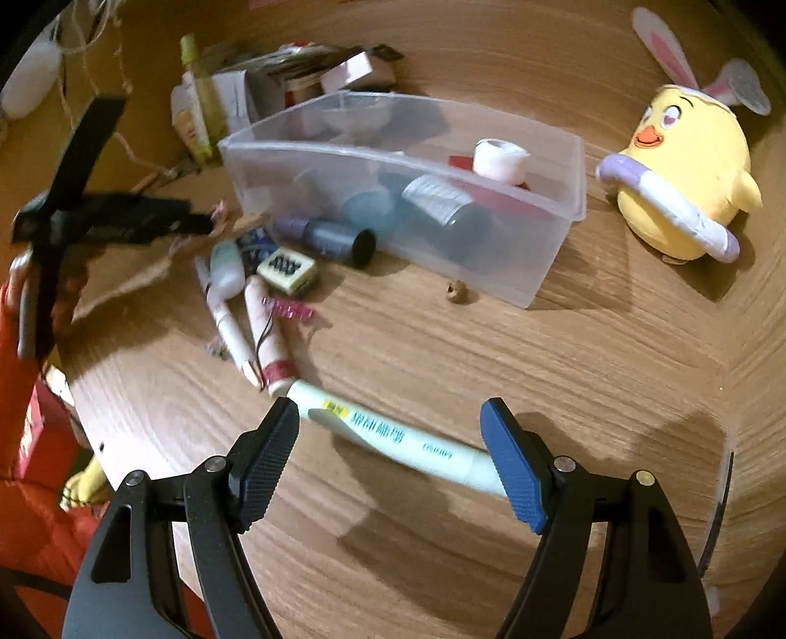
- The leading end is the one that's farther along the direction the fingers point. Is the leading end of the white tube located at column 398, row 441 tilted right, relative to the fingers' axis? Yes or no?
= no
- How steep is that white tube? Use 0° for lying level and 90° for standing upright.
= 2 deg
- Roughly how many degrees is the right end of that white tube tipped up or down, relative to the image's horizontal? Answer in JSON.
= {"direction": "down", "degrees": 22}
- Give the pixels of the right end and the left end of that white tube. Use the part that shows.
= column 511, row 481 and column 289, row 390
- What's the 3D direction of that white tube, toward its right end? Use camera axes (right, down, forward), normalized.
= [0.92, 0.32, -0.24]
